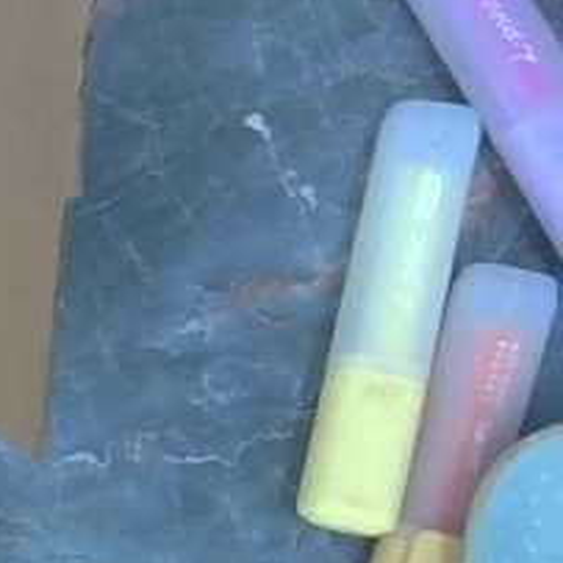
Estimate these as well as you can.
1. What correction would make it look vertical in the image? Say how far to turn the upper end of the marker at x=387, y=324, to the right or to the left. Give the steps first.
Ends: upper x=435, y=101; lower x=343, y=531
Result: Turn it 12° left.
